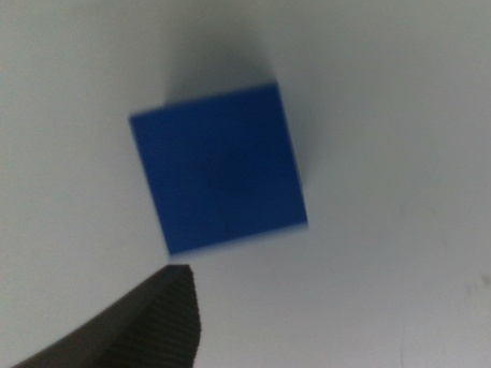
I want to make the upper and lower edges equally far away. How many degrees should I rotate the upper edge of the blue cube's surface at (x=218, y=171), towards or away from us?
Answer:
turn it away from us by 9 deg
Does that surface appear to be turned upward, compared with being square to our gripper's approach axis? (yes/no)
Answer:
yes
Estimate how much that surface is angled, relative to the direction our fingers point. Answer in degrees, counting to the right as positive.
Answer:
8
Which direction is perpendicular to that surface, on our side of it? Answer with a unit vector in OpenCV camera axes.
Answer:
x=-0.06, y=0.18, z=-0.98
